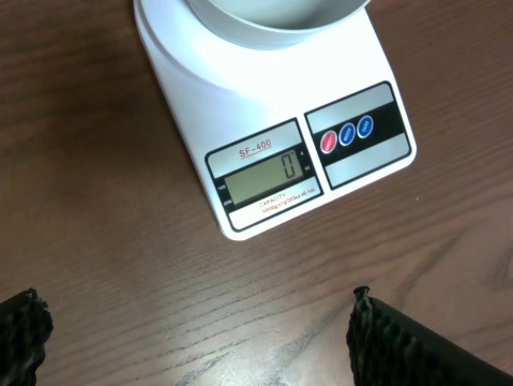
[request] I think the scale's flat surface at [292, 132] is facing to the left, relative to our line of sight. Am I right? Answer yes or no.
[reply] No
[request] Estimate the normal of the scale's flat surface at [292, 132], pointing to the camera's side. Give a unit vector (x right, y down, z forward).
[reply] x=0.30, y=0.03, z=-0.95
